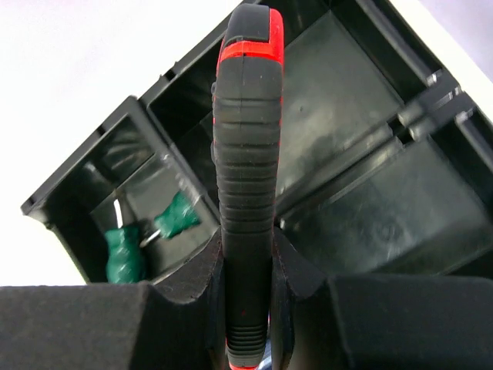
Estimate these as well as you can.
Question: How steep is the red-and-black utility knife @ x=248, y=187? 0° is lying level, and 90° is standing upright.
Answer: 20 deg

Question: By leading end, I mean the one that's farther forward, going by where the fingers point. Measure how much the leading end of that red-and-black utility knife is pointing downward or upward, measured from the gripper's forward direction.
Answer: 67 deg upward

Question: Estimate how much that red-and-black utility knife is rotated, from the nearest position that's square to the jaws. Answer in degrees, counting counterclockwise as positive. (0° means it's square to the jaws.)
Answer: -1

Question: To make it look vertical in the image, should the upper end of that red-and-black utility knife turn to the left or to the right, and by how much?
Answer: Turn it 1 deg to the left

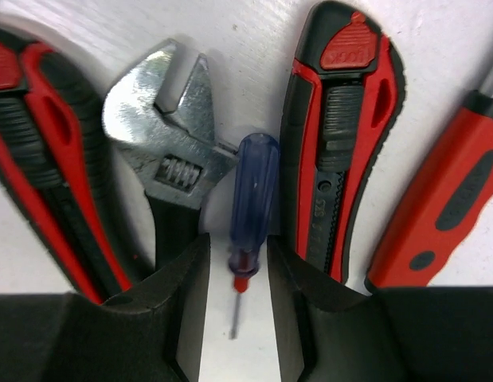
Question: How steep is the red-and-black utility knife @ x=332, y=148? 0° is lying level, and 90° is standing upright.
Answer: 0 deg

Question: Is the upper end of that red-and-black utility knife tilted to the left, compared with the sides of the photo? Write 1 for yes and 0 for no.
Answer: 0

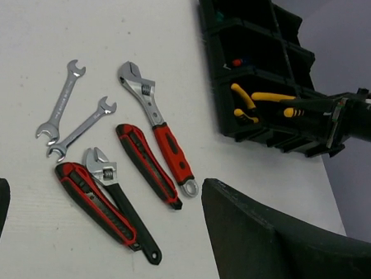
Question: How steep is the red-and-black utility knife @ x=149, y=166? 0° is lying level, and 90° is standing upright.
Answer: 1 deg

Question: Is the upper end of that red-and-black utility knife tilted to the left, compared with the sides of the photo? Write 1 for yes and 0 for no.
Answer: 1

